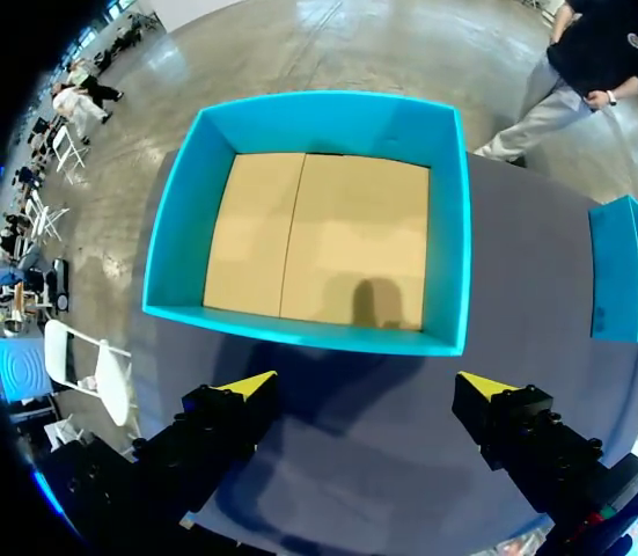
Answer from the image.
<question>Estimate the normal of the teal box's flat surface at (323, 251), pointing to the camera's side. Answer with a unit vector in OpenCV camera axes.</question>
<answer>[-0.16, -0.10, -0.98]</answer>
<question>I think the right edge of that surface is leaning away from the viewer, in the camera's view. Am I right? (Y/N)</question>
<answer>N</answer>
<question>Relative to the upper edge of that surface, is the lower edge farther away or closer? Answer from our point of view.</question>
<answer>closer</answer>
